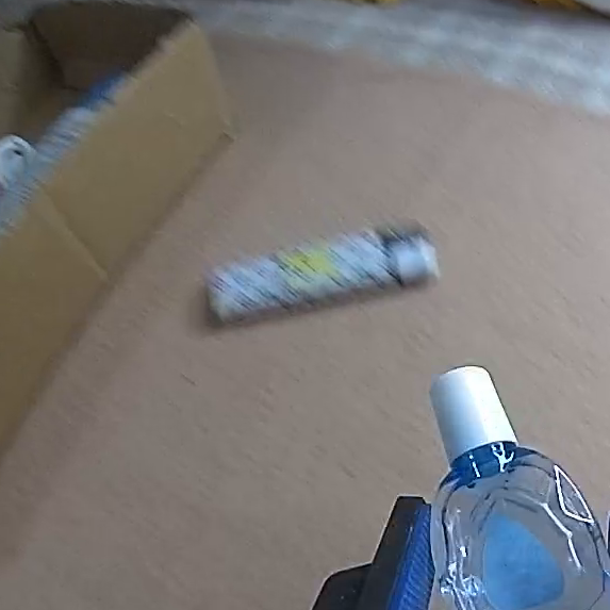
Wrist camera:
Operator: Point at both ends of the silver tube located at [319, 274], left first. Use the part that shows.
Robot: [204, 302] and [435, 248]
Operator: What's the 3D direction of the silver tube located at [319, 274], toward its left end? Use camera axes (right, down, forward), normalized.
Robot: x=-0.96, y=0.22, z=0.19
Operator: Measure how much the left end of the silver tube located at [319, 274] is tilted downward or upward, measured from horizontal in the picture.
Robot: 13 degrees downward.
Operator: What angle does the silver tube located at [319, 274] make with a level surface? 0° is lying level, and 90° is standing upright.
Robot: 0 degrees.
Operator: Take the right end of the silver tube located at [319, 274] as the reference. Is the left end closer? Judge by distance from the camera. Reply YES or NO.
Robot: NO
